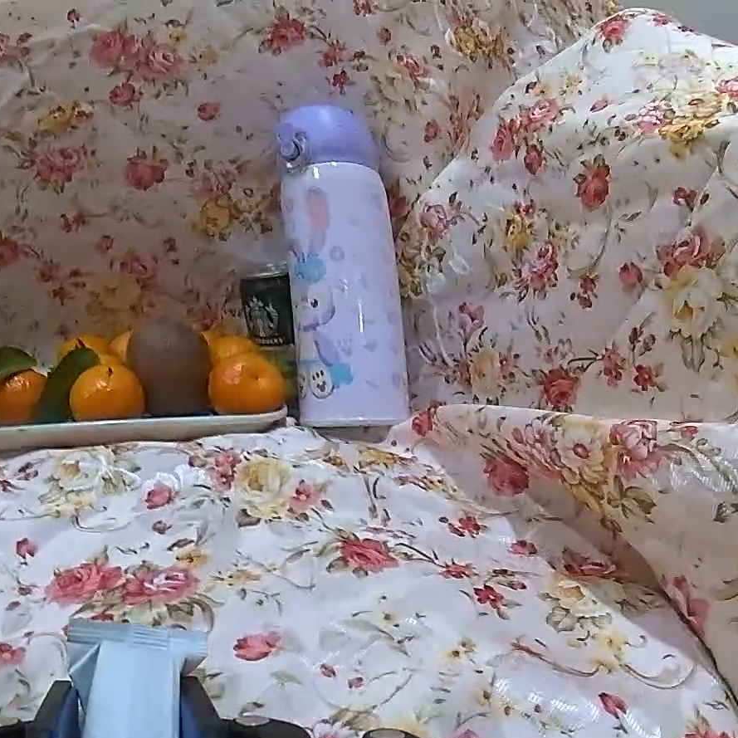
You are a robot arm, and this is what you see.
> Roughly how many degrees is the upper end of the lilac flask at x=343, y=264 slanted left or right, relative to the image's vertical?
left by 6 degrees
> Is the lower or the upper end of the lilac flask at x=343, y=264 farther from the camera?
upper
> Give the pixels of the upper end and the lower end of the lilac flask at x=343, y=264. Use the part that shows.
x=319, y=103 and x=355, y=429
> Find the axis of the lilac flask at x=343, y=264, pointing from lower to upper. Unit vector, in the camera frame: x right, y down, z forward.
x=-0.04, y=-1.00, z=0.07
